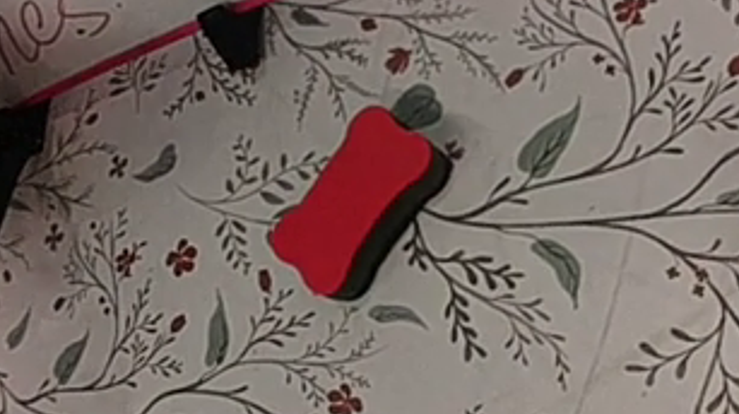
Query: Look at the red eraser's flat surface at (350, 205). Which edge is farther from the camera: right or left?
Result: Left
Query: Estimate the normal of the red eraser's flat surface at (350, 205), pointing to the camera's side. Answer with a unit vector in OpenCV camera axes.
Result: x=-0.46, y=-0.23, z=-0.85
